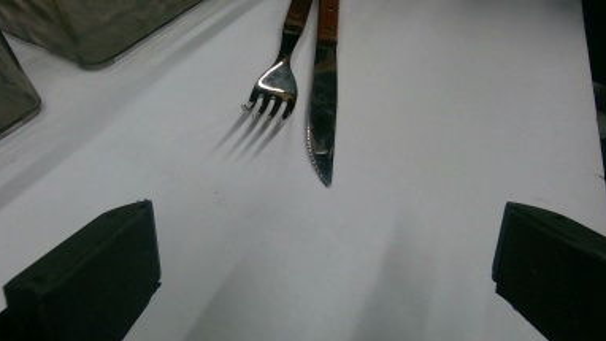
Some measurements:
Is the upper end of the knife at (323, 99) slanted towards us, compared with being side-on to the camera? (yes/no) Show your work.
Ends: upper (329, 0); lower (318, 185)
Axis, lower to upper (right, down, forward): [0.07, -0.80, 0.59]
Result: No.
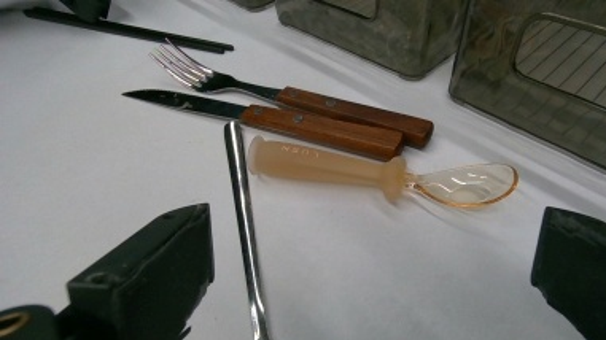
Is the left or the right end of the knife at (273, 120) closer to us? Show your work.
Ends: right (402, 147); left (123, 89)
Axis, left to right (right, down, forward): [0.85, 0.22, -0.47]
Result: Right.
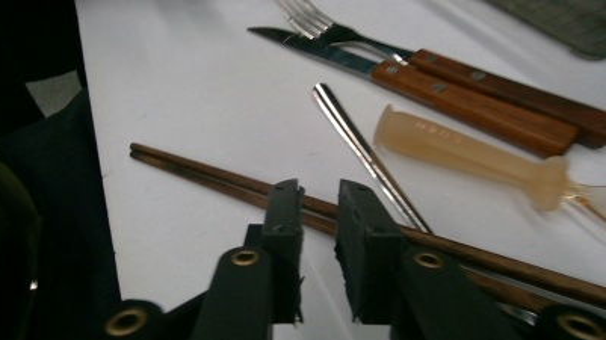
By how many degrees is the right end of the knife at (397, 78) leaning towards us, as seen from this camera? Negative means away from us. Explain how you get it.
Ends: right (572, 143); left (249, 25)
Axis, left to right (right, down, forward): [0.72, 0.47, -0.51]
Result: 29
